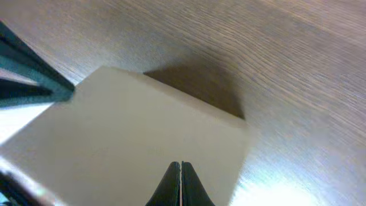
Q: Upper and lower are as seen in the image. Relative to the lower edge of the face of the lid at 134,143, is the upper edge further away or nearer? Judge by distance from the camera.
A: Further away.
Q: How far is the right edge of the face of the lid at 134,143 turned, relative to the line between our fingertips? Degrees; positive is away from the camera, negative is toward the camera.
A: 6
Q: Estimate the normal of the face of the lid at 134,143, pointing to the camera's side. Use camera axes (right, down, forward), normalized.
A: x=0.10, y=-0.62, z=-0.78
